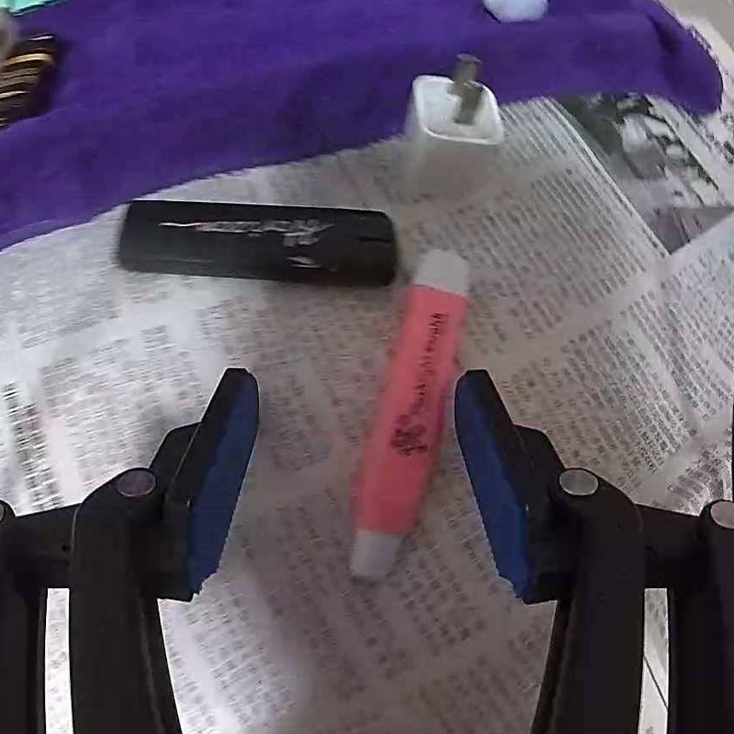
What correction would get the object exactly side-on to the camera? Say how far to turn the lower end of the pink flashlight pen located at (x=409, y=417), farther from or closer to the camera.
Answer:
Turn it 16° farther from the camera
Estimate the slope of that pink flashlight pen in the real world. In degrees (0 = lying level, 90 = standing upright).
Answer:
2°
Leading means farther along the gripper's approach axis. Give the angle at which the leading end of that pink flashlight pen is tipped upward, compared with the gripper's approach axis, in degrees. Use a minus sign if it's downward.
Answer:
44
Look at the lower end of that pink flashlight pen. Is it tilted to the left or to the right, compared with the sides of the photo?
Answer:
To the left
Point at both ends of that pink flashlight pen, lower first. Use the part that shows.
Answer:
(x=367, y=579) and (x=445, y=251)
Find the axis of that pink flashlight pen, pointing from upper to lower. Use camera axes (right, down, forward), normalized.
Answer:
(-0.24, 0.92, -0.31)
